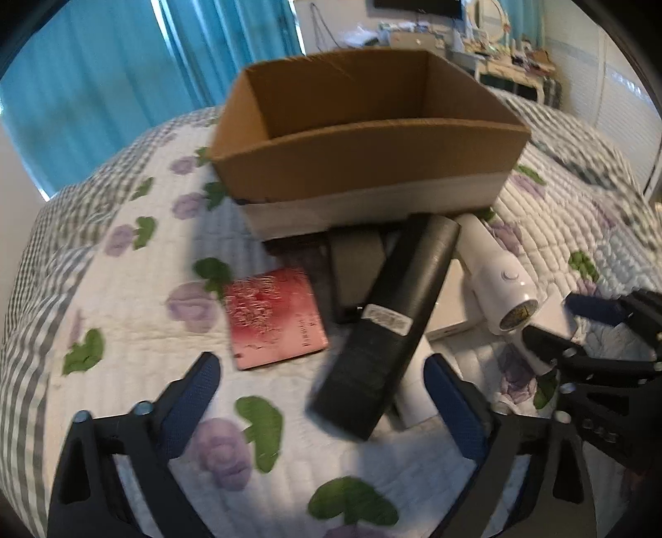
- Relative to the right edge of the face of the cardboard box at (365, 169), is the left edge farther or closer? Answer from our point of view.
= closer
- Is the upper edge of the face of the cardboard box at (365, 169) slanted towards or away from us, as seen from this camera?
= towards
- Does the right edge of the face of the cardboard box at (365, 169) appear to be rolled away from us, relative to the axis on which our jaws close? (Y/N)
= Y
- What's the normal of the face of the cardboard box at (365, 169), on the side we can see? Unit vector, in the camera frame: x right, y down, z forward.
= (0.18, 0.85, -0.50)
